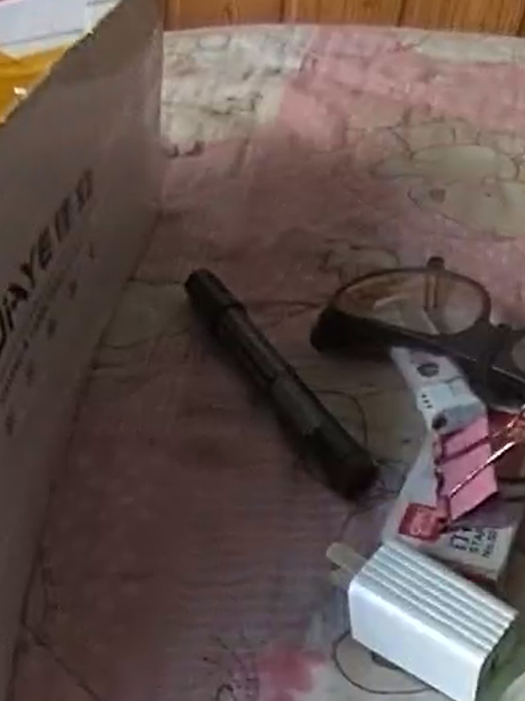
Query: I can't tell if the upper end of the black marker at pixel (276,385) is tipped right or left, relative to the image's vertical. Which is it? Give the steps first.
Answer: Ends: upper (189,274); lower (367,497)
Result: left
